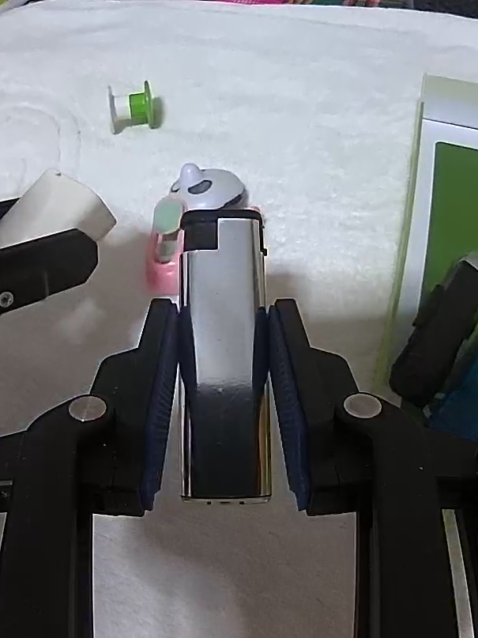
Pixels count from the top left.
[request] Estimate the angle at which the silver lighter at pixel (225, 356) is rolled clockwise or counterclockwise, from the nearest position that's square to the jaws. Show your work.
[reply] Ends: upper (222, 209); lower (228, 502)
Axis, lower to upper (right, down, forward): (-0.03, -0.98, 0.22)
Fingers: (-0.04, -0.50, 0.87)
Result: 1 degree CCW
